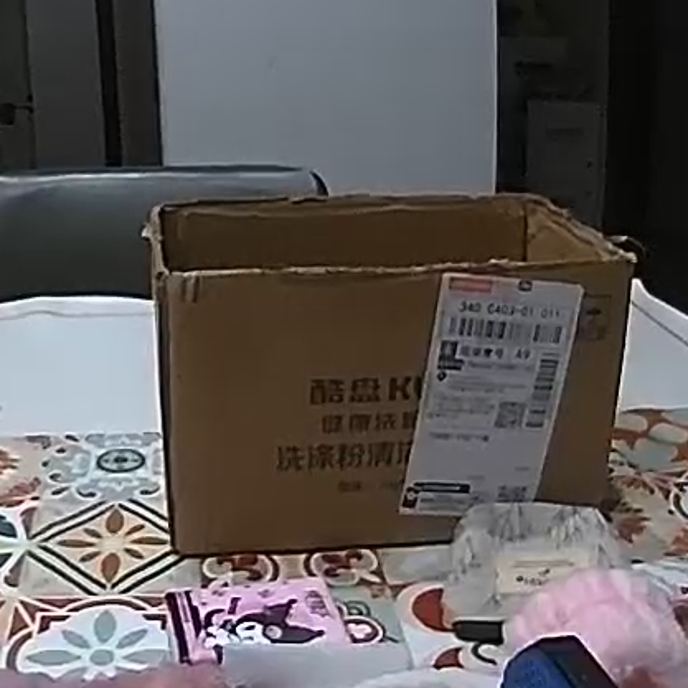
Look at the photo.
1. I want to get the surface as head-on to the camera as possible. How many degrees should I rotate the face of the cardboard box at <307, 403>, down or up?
turn it 25° up
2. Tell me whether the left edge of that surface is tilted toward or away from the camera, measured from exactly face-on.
toward
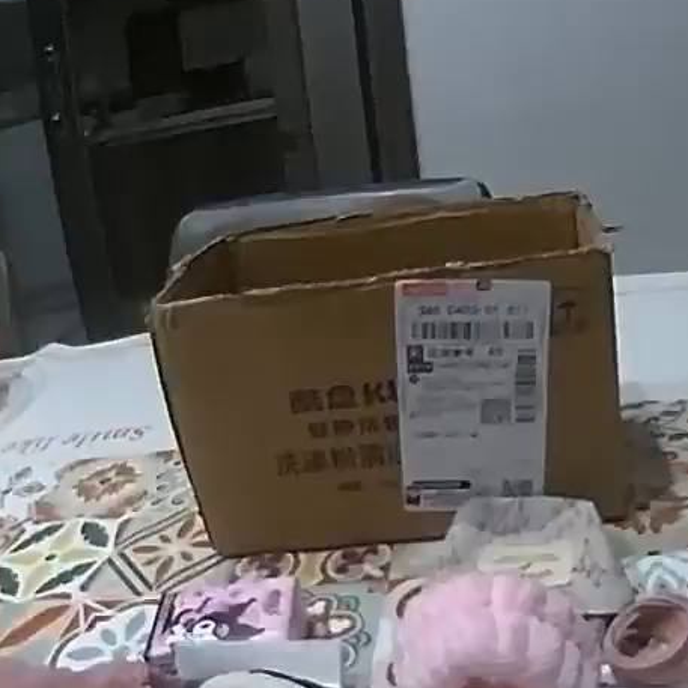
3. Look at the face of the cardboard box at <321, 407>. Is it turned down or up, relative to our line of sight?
down
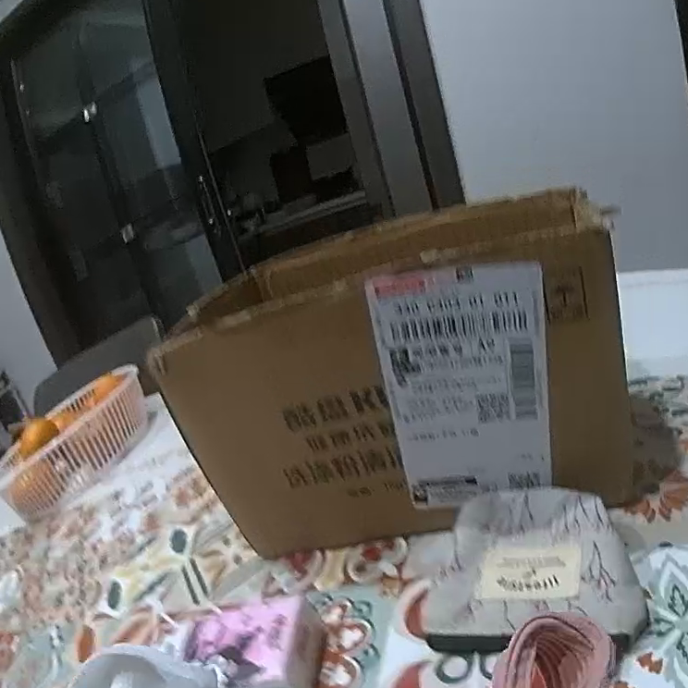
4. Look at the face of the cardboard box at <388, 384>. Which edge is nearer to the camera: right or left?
right
